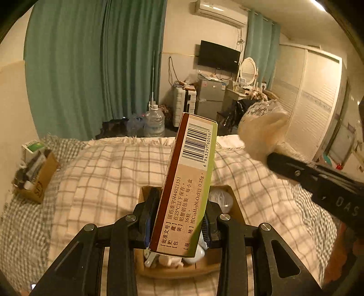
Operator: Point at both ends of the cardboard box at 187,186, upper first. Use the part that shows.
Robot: 200,115 and 171,256
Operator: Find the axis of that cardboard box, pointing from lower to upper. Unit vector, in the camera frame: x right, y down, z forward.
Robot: x=0.20, y=-0.90, z=0.38
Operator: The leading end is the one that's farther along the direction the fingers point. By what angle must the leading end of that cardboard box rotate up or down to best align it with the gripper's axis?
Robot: Turn it 56° down.
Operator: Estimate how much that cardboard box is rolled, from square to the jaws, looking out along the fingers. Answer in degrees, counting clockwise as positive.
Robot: 15
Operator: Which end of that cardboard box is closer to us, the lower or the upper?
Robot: Lower.
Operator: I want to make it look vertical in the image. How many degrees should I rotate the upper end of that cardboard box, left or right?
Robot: Turn it 12° left.
